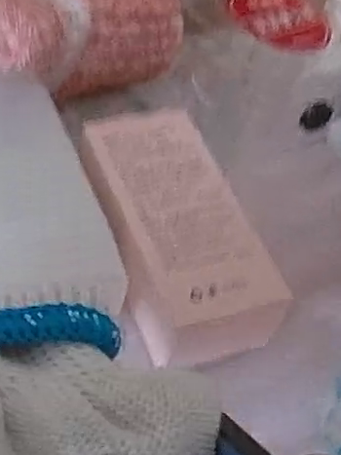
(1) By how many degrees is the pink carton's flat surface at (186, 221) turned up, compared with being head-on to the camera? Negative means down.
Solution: 38
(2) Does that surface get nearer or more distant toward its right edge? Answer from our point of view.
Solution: more distant
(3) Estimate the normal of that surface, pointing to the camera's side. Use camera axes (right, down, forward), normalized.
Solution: x=0.22, y=-0.59, z=-0.78
